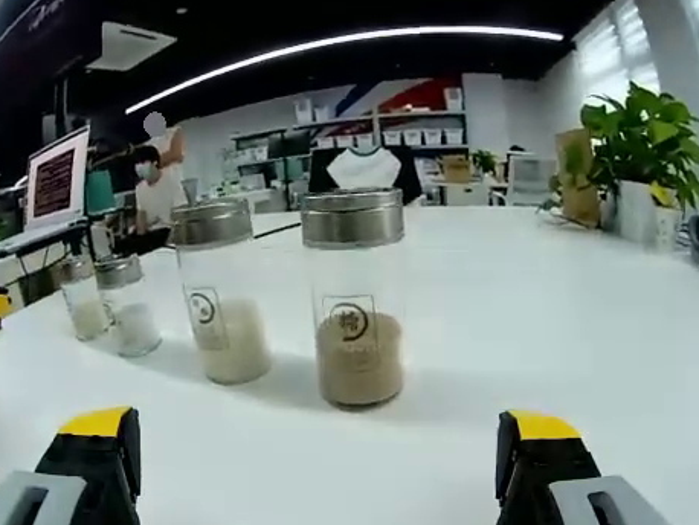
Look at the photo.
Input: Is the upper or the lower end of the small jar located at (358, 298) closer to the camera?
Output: Upper.
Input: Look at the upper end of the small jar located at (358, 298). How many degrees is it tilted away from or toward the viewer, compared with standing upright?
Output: 1 deg toward.
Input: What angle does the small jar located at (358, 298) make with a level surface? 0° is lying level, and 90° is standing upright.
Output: 88 deg.
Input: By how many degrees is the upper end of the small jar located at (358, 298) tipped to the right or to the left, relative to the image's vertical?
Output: 2 deg left.
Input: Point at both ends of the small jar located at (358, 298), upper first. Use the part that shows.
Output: (353, 189) and (359, 406)
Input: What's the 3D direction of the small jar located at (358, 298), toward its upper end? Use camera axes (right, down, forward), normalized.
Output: [-0.04, -0.96, -0.28]
